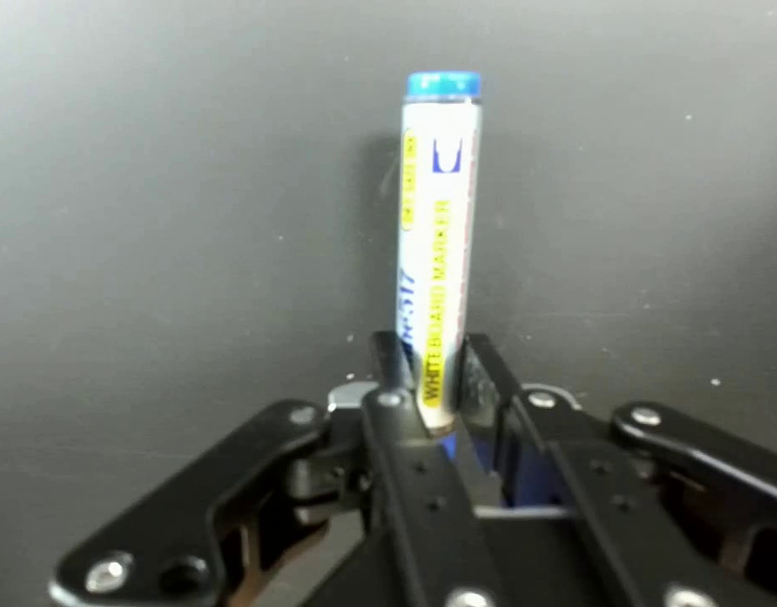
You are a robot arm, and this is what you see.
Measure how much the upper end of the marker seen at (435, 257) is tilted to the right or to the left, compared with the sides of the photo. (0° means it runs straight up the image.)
right by 1 deg
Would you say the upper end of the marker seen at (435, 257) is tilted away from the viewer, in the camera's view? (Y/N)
N
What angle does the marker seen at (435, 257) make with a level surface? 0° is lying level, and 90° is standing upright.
5 deg
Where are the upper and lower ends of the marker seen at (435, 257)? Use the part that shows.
(438, 71) and (432, 435)
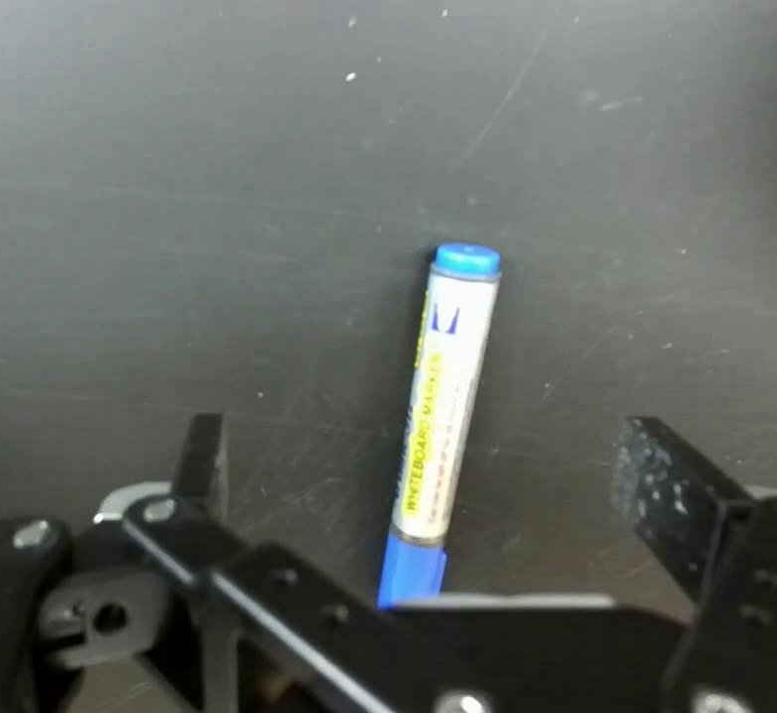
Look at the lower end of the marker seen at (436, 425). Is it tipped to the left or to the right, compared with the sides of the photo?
left
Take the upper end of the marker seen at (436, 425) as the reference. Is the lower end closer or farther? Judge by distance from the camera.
farther
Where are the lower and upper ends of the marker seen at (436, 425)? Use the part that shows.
(404, 612) and (468, 243)
